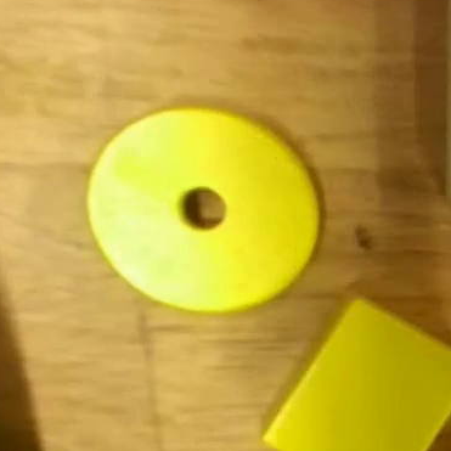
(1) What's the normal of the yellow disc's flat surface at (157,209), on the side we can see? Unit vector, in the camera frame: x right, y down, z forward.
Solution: x=-0.06, y=0.05, z=-1.00
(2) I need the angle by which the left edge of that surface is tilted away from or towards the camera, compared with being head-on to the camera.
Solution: away from the camera by 7 degrees
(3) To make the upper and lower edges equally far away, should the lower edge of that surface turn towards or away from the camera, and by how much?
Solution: turn it towards the camera by 2 degrees
